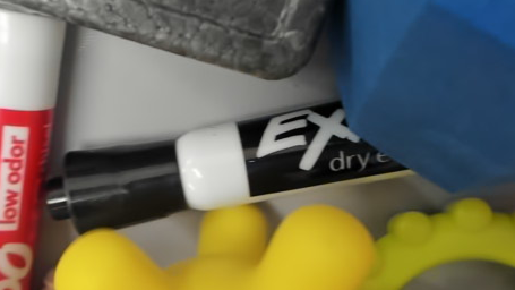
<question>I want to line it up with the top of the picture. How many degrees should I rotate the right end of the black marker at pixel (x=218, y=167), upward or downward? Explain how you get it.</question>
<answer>Ends: right (x=398, y=132); left (x=47, y=200)
Result: turn it 11° downward</answer>
